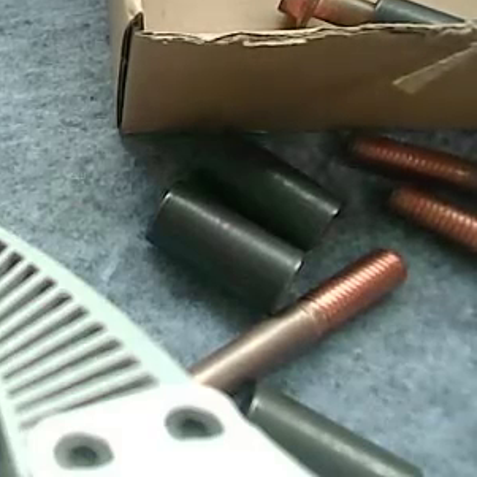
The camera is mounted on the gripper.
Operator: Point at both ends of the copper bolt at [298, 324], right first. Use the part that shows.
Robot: [401, 258] and [201, 387]
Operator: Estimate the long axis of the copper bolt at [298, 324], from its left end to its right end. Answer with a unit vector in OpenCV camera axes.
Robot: x=0.76, y=-0.50, z=0.42
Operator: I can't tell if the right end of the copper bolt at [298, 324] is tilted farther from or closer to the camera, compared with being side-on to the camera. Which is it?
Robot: farther
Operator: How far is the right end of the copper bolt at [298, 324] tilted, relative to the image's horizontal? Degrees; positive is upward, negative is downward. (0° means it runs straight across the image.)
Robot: 33
